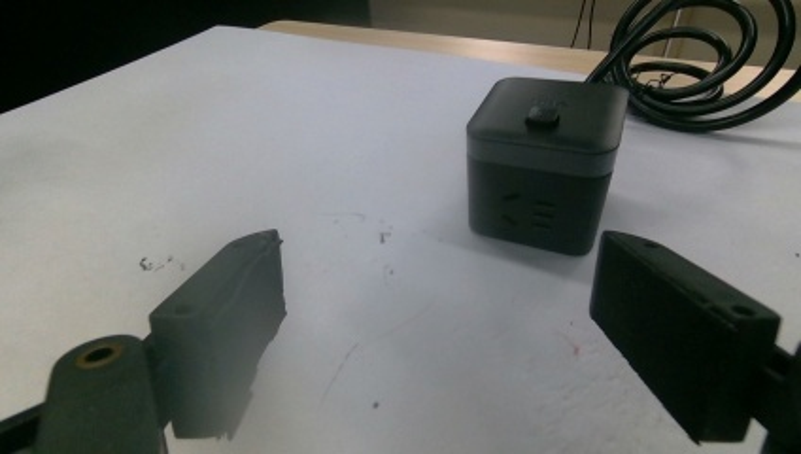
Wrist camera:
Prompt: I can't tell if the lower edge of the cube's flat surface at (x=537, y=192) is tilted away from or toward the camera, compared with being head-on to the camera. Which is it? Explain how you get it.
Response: Normal (right, down, forward): (-0.42, 0.64, -0.65)
Result: away

